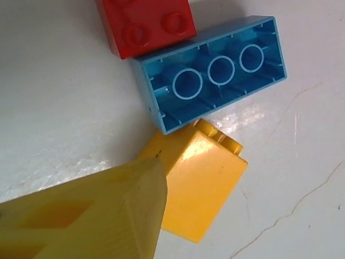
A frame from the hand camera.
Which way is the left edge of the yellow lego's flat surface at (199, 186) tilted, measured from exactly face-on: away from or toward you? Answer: Toward me.
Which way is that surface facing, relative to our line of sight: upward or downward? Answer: Downward.
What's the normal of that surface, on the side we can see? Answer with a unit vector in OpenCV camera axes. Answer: x=0.33, y=0.30, z=-0.90
